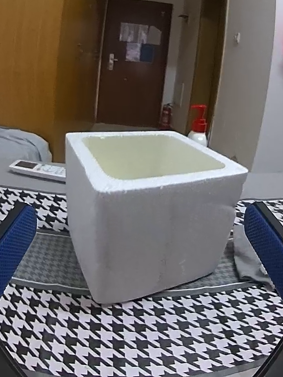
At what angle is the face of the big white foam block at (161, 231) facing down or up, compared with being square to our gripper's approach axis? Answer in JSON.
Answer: {"direction": "down", "degrees": 1}
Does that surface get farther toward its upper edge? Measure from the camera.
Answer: Nope
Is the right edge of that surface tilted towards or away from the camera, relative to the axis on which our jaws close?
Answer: Away
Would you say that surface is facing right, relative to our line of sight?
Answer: Yep
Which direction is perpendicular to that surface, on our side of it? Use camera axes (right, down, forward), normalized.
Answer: x=0.44, y=0.45, z=-0.78
